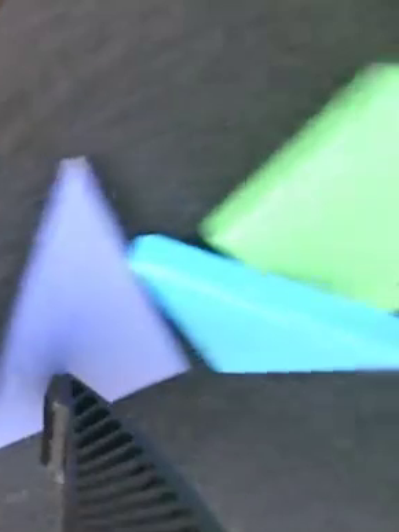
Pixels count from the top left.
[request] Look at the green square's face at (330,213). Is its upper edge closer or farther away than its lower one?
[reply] closer
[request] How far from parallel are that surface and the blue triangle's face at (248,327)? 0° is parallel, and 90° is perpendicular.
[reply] 24°
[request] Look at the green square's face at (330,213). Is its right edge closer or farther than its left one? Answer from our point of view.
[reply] farther
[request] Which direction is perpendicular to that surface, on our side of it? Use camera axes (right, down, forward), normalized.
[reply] (0.24, 0.47, -0.85)
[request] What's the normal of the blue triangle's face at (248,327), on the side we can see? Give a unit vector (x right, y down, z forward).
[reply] (-0.09, 0.69, -0.72)
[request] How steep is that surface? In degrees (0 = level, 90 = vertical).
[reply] 26°
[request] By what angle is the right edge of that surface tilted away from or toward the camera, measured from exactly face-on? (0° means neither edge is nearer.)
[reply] toward the camera by 5°
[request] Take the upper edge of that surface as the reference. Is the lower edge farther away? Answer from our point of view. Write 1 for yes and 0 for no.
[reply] 1
